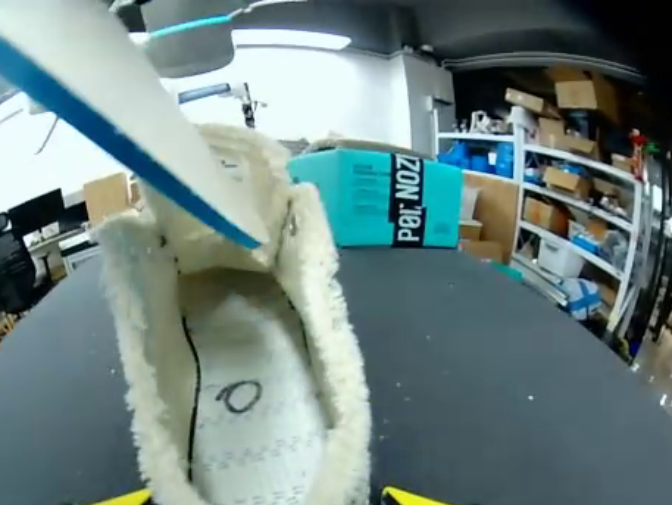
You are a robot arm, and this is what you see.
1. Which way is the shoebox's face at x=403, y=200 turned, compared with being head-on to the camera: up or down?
Down.
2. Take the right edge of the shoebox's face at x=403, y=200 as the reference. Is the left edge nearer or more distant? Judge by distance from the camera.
Nearer.
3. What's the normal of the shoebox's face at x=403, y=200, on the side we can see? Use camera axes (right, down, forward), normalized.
[0.35, 0.27, -0.90]
